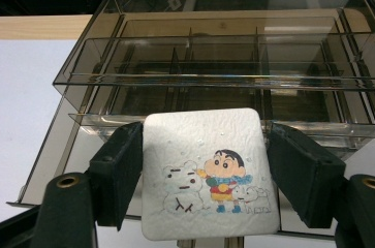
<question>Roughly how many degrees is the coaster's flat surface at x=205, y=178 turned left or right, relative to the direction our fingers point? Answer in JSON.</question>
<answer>{"direction": "left", "degrees": 6}</answer>
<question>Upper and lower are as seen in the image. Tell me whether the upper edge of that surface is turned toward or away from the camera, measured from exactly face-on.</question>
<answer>Away.</answer>
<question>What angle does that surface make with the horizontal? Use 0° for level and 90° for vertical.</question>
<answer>8 degrees.</answer>
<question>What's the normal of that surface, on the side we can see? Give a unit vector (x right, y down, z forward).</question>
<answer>x=-0.06, y=-0.41, z=-0.91</answer>
